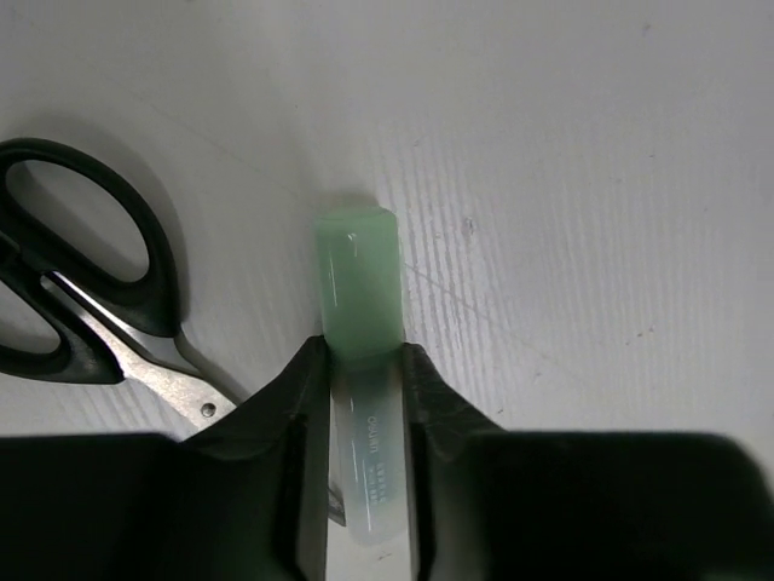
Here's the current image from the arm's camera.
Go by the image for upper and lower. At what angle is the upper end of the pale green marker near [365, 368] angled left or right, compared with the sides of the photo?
3° left
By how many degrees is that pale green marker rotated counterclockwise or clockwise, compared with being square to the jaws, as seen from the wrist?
1° counterclockwise
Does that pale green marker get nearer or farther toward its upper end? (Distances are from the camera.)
Nearer
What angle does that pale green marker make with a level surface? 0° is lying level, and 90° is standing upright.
1°
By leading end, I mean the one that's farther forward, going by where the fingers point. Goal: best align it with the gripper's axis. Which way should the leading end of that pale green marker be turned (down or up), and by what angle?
Turn it 59° down
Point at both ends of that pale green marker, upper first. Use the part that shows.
[357, 207] and [374, 544]
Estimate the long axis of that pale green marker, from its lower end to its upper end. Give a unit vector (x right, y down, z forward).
x=-0.03, y=-0.94, z=-0.33
